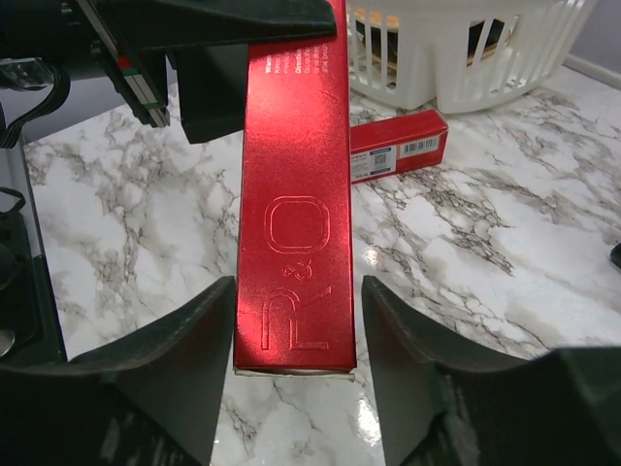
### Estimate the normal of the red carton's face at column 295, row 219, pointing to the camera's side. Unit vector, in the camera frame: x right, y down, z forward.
[-0.03, -0.25, -0.97]

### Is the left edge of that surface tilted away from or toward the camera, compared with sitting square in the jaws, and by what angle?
Away by 1°

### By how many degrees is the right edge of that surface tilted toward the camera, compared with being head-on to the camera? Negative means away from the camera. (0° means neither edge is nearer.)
4

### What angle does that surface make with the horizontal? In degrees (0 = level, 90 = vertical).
24°

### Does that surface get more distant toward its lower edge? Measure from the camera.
No

